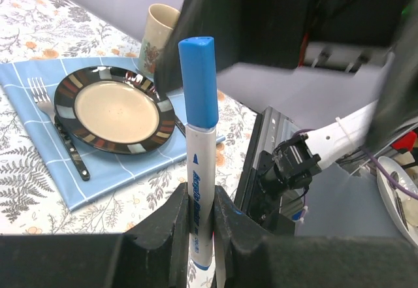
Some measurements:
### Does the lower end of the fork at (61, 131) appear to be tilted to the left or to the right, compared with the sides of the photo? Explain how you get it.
Ends: lower (88, 179); upper (29, 77)
Result: to the right

